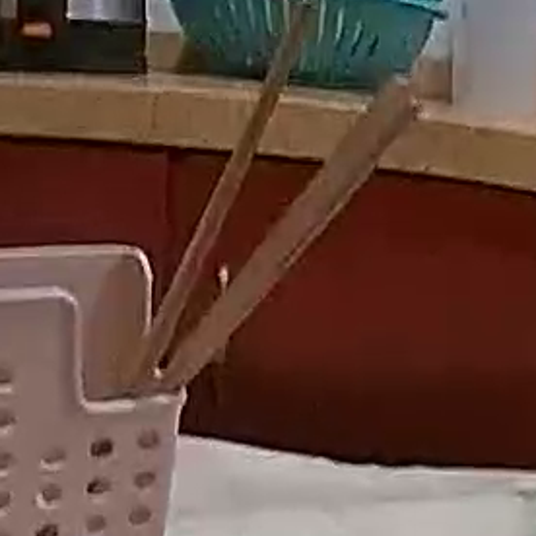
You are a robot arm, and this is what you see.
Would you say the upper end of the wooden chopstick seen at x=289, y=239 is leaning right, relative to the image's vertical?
yes
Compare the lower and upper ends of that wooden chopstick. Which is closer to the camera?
the upper end
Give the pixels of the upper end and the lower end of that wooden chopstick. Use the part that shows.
x=410, y=90 and x=163, y=388
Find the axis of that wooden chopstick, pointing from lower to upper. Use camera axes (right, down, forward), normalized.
[0.64, -0.74, -0.21]
